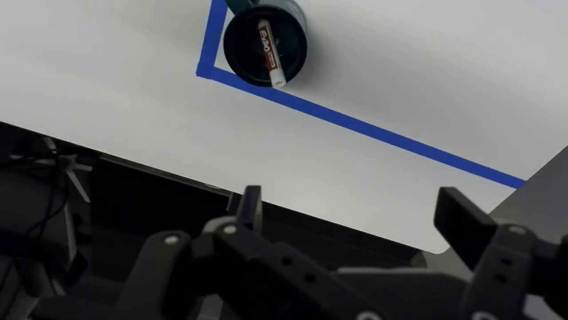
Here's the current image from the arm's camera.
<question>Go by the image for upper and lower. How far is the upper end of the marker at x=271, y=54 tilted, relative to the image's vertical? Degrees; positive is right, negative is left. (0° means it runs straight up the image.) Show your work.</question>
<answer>Ends: upper x=261, y=19; lower x=279, y=87
Result: -15</answer>
